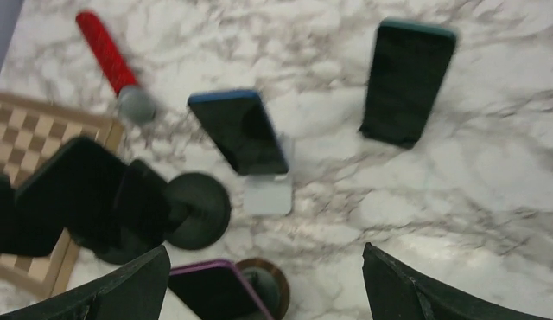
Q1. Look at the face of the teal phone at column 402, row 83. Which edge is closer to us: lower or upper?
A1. Upper

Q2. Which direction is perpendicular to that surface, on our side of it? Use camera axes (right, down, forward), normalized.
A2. (-0.42, 0.79, -0.45)

